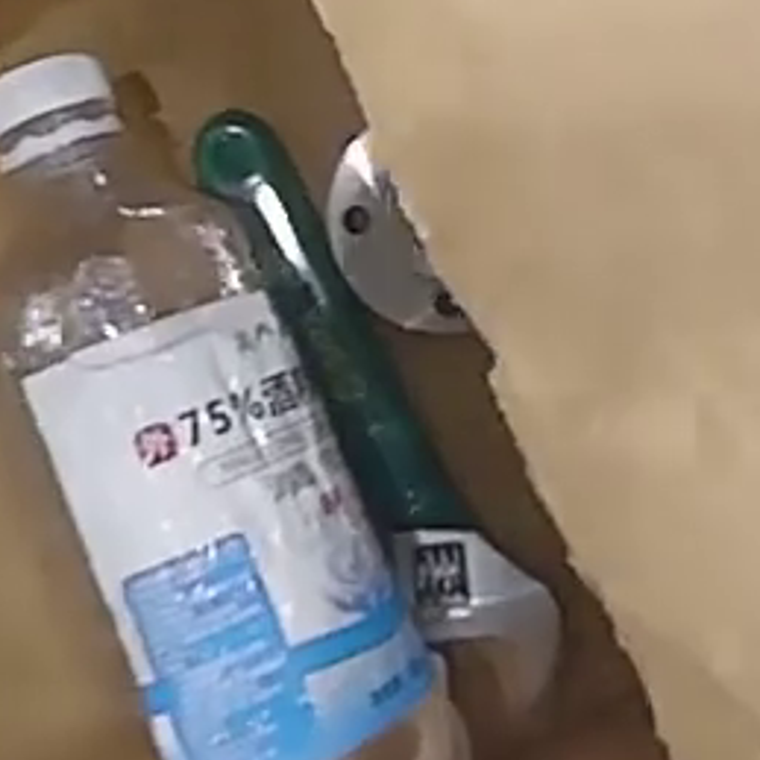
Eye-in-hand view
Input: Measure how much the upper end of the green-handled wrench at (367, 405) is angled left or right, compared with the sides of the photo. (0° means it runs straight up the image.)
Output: left by 27 deg
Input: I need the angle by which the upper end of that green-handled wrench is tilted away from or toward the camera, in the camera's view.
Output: toward by 1 deg
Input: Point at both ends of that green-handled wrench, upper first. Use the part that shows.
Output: (221, 113) and (526, 719)
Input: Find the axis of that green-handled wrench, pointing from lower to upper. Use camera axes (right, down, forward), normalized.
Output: (-0.46, -0.89, -0.01)
